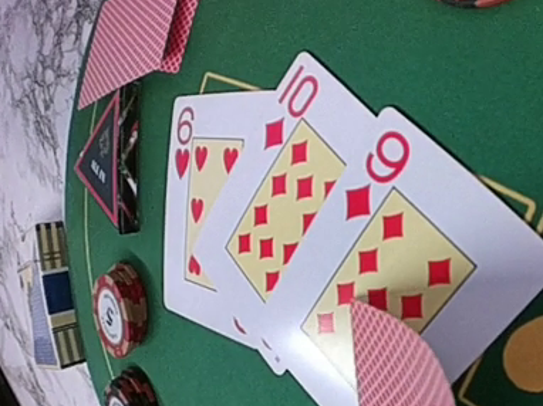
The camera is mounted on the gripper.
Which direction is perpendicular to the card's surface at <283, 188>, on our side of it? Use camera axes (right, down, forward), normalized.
[-0.72, 0.02, -0.69]
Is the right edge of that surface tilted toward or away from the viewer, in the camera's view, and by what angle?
toward by 45°
